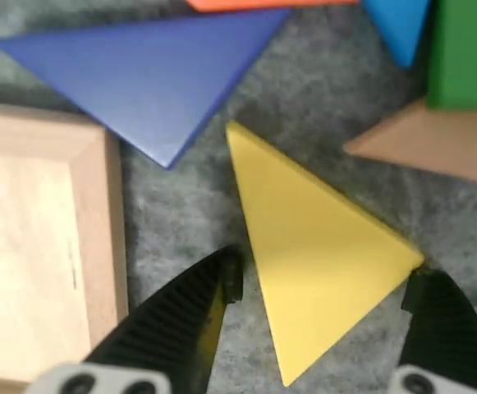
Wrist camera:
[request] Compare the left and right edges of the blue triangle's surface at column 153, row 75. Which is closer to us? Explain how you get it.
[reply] Normal (right, down, forward): x=-0.09, y=0.42, z=-0.90
Result: Right
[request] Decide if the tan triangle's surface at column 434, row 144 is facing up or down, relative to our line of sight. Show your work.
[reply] Normal (right, down, forward): x=-0.11, y=0.43, z=-0.89
Result: Down
